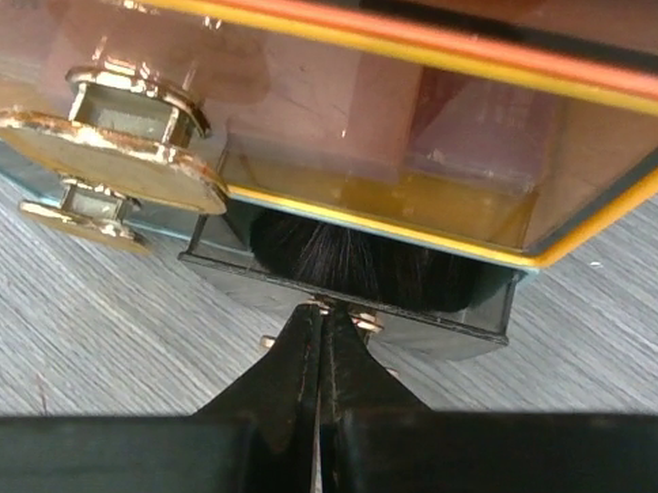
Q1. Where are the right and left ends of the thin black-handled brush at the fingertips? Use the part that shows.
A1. (475, 296) and (248, 234)

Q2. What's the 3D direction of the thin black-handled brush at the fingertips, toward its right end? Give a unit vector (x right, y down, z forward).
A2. [0.96, 0.26, -0.06]

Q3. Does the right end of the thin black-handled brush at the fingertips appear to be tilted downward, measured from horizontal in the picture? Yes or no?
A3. Yes.

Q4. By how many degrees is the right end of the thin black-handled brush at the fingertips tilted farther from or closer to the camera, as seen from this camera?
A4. 0°.

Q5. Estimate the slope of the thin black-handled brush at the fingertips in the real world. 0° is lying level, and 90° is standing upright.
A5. 3°.

